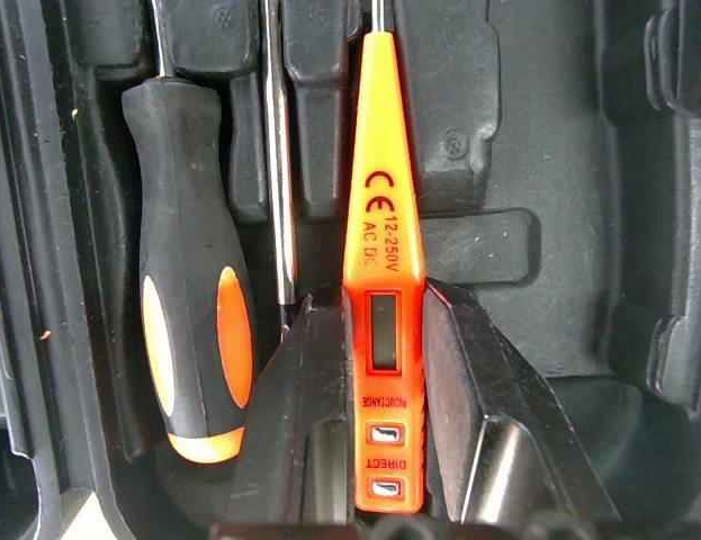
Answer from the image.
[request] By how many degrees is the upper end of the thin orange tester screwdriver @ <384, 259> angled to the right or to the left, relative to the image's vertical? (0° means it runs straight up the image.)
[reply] 2° left
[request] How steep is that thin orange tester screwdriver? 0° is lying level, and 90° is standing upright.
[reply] 0°
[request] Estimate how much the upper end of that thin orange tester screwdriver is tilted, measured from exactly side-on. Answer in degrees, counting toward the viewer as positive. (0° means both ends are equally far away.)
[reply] 8
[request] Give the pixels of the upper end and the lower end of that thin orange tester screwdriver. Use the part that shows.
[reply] <376, 0> and <391, 512>
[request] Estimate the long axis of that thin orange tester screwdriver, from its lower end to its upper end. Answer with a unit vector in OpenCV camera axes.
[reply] (-0.04, -0.99, -0.12)
